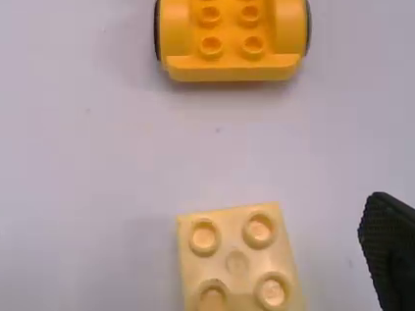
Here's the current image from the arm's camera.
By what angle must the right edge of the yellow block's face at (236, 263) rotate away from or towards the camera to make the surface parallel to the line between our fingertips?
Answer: turn it away from the camera by 5 deg
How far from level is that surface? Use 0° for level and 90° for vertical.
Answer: 3 deg
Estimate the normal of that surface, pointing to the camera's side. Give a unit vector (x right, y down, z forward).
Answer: (-0.02, -0.35, -0.94)
